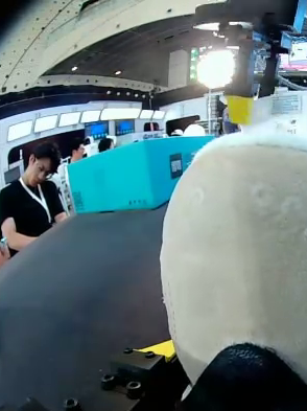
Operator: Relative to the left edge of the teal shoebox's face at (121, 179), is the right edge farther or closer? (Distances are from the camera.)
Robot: closer
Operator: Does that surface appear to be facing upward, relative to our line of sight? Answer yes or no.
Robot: no
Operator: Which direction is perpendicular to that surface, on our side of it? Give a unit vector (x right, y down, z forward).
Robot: x=-0.55, y=0.33, z=-0.76
